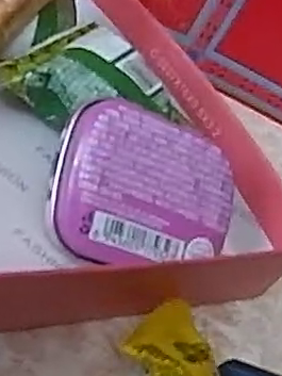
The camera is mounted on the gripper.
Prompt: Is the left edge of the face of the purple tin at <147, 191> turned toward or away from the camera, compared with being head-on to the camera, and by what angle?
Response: toward the camera by 31 deg

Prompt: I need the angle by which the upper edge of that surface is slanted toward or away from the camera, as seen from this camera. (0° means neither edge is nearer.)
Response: away from the camera by 1 deg

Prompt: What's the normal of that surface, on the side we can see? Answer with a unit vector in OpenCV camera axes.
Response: [0.50, -0.02, -0.86]

